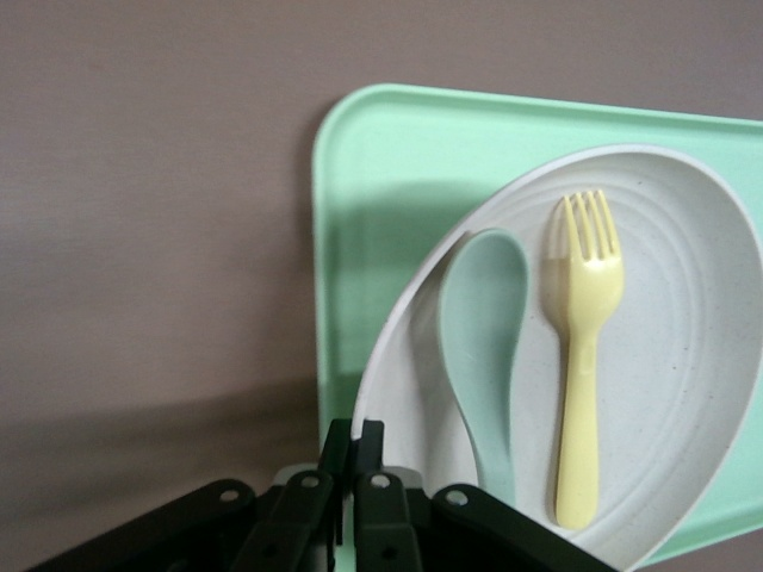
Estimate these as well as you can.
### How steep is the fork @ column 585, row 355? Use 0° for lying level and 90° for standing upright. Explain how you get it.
Ends: upper column 596, row 191; lower column 572, row 529
Axis, lower to upper (right, down, forward): [-0.05, -0.97, -0.24]
Up: [0.32, 0.12, -0.94]
Result: 6°.

